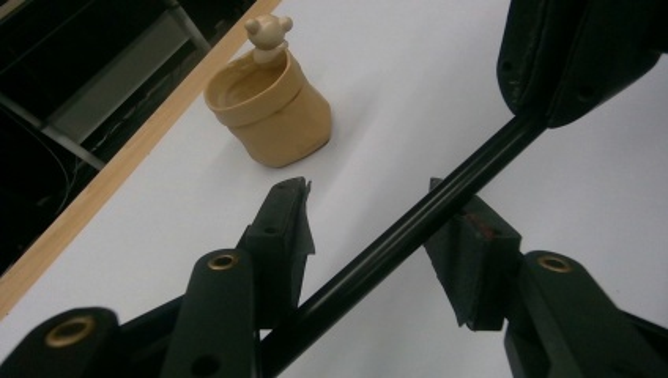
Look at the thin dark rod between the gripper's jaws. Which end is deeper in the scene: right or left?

Right.

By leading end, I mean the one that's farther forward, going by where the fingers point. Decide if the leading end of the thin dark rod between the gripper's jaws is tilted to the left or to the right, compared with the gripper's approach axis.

Right.

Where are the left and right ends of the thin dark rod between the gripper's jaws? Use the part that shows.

(258, 368) and (543, 113)

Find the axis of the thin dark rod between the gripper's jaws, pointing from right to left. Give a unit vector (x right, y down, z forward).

x=-0.76, y=0.64, z=-0.11

